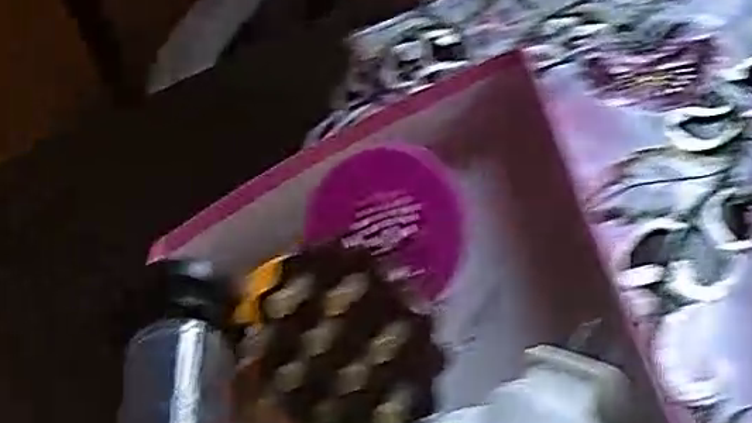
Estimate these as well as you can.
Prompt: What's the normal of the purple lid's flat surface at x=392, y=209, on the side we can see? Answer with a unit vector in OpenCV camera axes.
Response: [-0.01, 0.03, -1.00]

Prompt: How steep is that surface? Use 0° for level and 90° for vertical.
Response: 60 deg

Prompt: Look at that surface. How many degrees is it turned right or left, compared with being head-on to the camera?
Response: 0 deg

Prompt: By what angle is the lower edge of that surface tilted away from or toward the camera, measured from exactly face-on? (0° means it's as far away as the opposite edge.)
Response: 2 deg away from the camera

